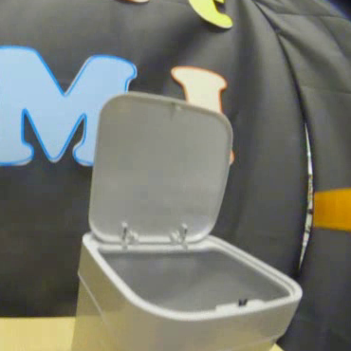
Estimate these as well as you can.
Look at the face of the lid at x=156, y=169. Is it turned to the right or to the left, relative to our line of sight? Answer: right
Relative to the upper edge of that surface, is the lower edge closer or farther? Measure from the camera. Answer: farther
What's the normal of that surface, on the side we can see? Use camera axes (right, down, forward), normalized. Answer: [0.51, 0.22, -0.83]
